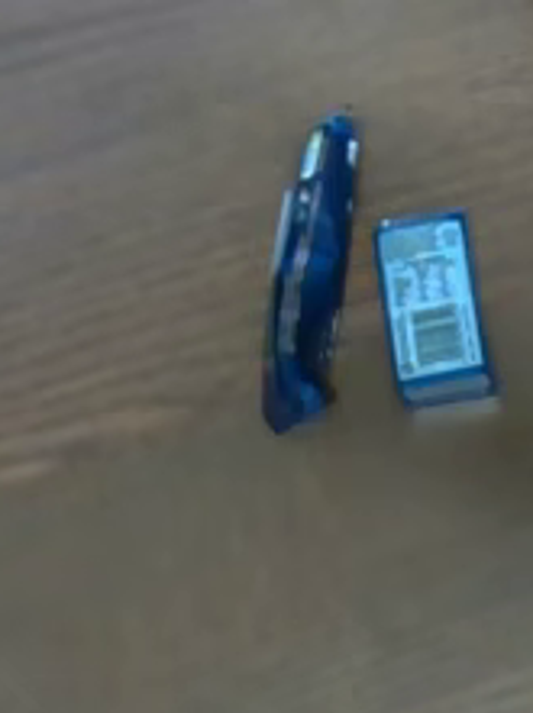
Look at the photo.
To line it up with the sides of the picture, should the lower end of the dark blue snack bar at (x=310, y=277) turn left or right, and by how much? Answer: turn it right by 9 degrees
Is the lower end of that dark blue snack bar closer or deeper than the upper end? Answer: closer
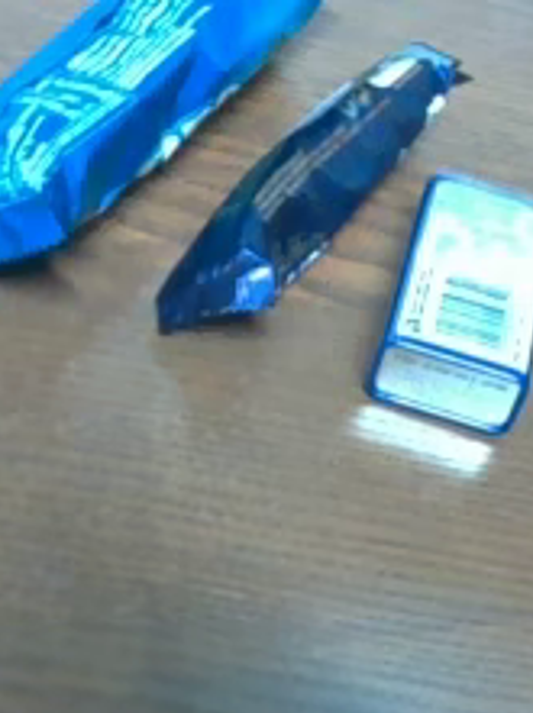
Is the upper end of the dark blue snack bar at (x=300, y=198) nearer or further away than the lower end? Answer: further away
